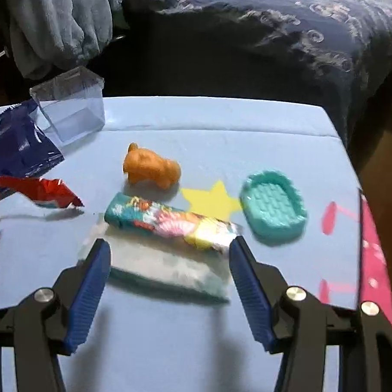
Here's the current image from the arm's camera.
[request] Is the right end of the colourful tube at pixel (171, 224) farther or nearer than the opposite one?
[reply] Nearer.
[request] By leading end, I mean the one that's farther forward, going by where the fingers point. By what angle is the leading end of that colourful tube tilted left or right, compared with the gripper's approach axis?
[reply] Left by 69 deg.
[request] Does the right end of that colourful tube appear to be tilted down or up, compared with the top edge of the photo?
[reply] Down.
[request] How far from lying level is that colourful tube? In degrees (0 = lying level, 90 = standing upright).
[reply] 1 deg.
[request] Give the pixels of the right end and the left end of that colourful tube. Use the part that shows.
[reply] (237, 240) and (106, 205)
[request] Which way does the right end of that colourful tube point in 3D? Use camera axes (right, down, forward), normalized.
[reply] (0.95, 0.22, -0.21)
